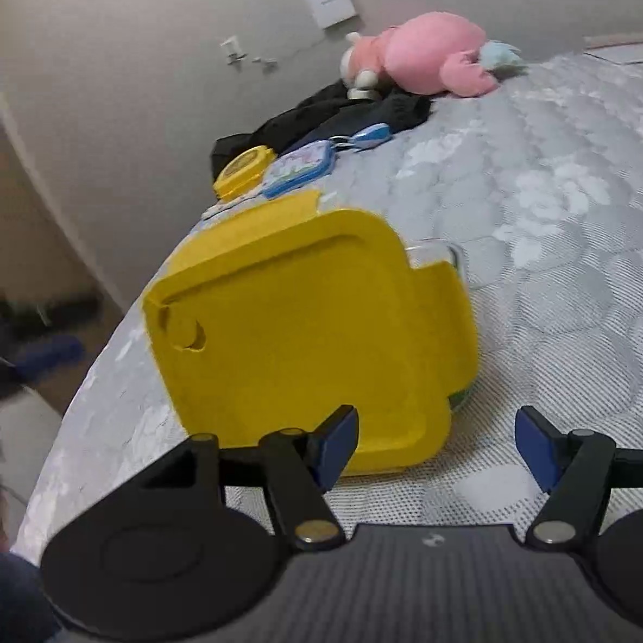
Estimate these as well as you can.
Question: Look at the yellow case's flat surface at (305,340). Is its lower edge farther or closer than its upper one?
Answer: farther

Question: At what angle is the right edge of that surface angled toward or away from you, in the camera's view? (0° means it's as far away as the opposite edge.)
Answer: toward by 28 degrees

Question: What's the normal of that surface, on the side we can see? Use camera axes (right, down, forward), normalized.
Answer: x=-0.41, y=0.27, z=-0.87

